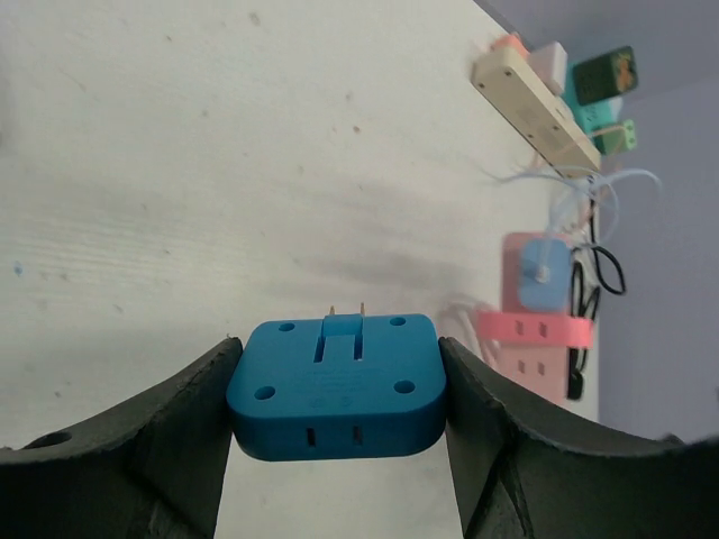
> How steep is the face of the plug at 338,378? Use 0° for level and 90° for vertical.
73°.
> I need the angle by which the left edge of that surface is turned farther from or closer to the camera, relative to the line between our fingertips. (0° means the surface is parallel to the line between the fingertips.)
Farther by 3°.
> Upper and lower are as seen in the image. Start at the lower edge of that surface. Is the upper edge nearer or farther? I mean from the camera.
Farther.
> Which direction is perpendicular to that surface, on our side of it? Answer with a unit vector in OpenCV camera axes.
[-0.05, -0.92, -0.39]
